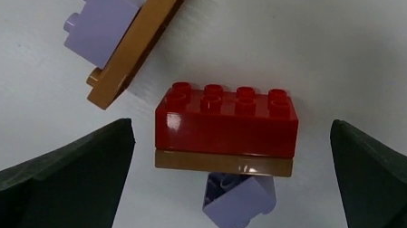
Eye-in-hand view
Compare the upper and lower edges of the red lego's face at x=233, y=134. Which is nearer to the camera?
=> Upper.
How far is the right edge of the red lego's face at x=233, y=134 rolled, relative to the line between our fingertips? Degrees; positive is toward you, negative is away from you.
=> 0
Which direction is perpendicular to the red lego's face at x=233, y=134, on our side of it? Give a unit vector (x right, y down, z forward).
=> [-0.11, 0.34, -0.93]
